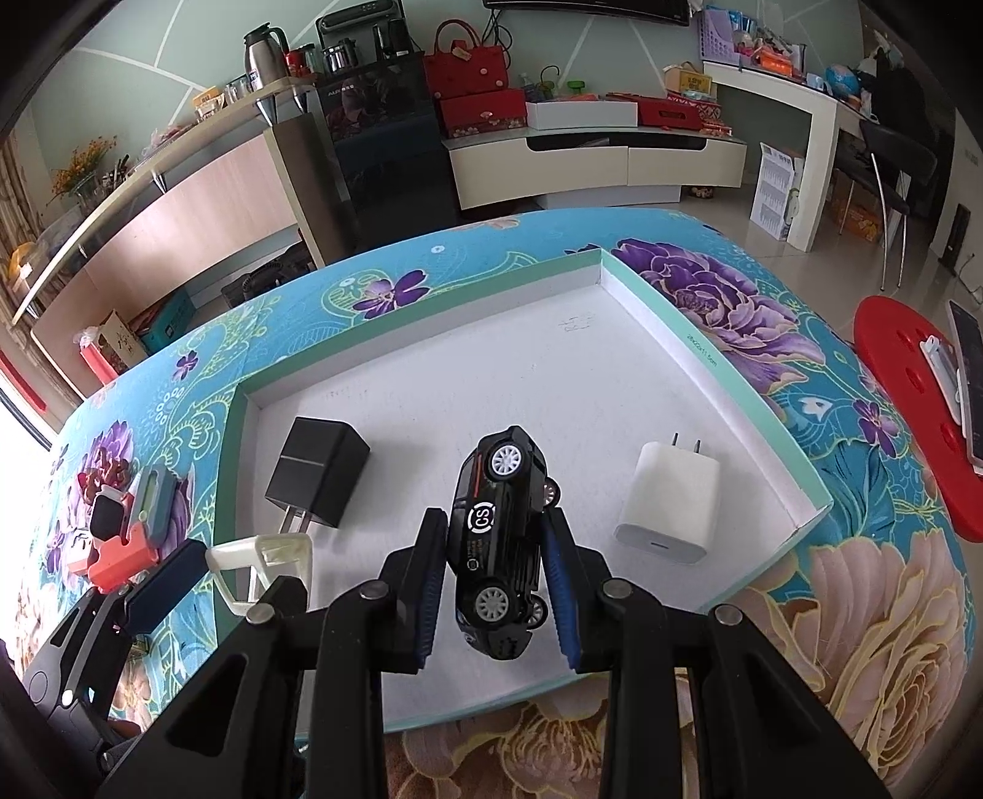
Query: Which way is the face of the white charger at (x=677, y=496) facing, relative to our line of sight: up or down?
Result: Up.
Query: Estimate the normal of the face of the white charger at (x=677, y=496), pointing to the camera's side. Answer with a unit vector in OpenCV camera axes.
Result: (-0.16, -0.61, -0.77)
